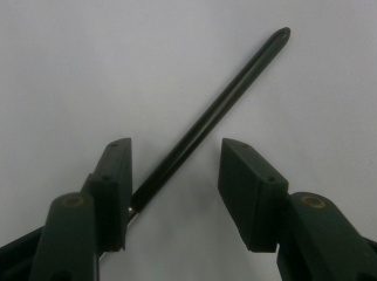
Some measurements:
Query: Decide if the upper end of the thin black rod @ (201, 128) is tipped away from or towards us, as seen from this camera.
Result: away
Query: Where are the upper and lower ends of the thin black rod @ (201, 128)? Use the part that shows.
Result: (288, 28) and (125, 215)
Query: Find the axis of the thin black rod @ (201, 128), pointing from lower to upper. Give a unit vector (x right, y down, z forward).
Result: [0.65, -0.75, 0.11]
